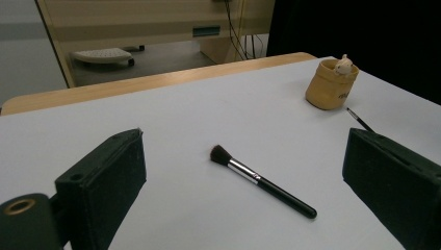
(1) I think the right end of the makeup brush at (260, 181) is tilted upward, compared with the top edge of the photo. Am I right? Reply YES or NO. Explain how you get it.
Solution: Ends: right (315, 216); left (212, 150)
Result: NO
